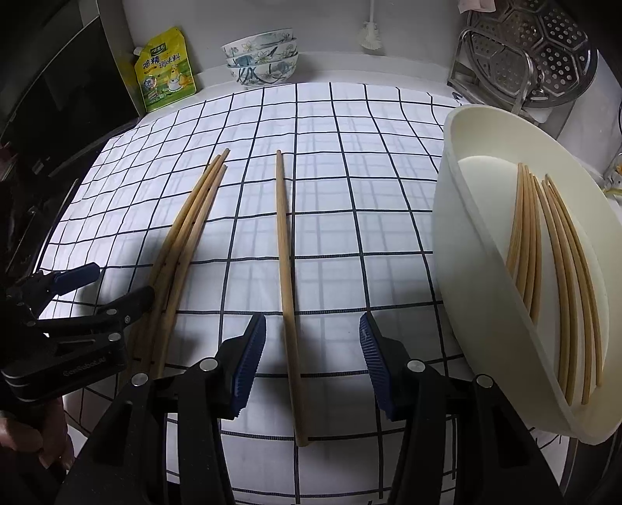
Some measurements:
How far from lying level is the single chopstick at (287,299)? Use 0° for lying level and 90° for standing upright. 0 degrees
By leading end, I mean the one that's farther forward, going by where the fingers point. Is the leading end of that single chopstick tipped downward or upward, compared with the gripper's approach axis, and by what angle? up by 48 degrees
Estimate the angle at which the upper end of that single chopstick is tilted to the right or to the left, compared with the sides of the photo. left by 4 degrees
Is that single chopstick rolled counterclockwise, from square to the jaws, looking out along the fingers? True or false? true
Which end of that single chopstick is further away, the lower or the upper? upper
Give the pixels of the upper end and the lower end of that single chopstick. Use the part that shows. (279,150) and (302,446)
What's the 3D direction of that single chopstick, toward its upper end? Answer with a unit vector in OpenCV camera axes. (-0.11, -0.86, 0.50)
